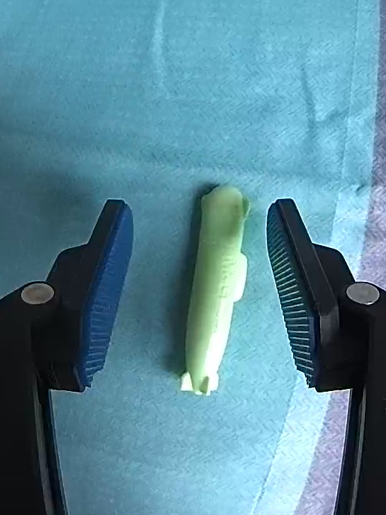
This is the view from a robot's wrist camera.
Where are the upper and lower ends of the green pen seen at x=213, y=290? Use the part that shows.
x=225, y=184 and x=200, y=394
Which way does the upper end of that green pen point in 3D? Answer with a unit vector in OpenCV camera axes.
x=0.12, y=-0.99, z=0.04
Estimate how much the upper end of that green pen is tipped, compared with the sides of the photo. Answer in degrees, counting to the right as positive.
7
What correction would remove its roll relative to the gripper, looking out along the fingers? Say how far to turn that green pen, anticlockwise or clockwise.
turn it anticlockwise by 9 degrees
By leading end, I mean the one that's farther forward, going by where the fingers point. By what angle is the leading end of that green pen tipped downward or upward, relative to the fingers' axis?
up by 52 degrees
